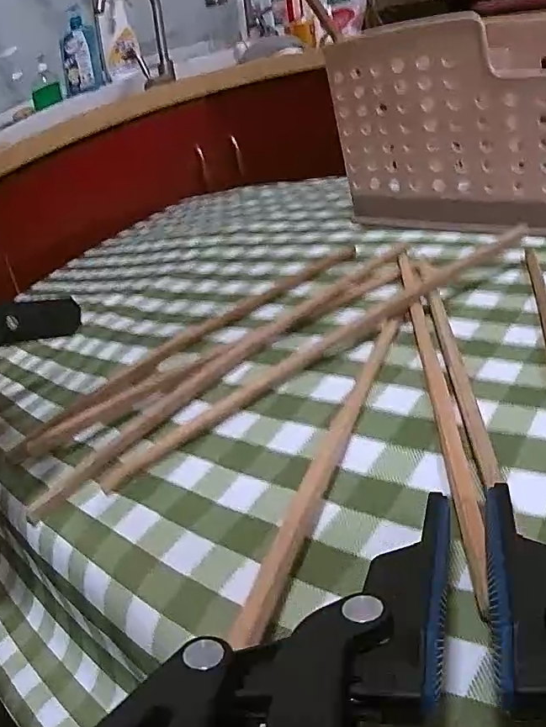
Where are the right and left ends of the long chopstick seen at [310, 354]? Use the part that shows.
[528, 231] and [104, 490]
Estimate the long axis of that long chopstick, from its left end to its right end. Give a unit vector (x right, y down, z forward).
[0.83, -0.49, 0.28]
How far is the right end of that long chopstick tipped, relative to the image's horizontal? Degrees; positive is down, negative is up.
-31
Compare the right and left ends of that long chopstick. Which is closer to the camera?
Left.
